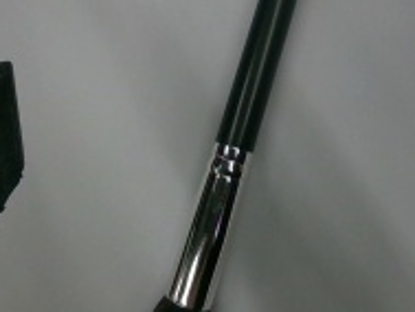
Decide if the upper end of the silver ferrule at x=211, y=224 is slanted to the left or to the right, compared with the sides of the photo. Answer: right
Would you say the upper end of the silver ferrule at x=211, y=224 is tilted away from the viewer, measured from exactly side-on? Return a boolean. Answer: false
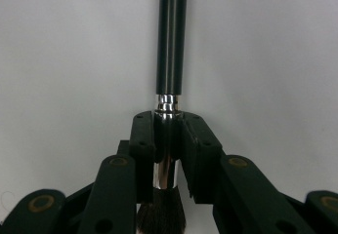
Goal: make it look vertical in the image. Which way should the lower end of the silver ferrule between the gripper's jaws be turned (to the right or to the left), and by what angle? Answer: turn it right by 1 deg
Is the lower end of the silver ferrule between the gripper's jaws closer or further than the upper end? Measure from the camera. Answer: further
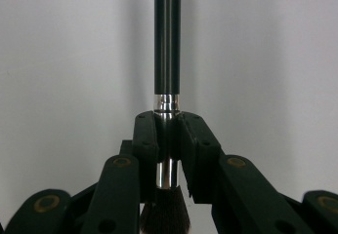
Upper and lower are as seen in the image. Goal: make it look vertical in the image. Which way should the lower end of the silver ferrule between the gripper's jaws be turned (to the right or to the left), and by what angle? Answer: turn it left by 2 deg
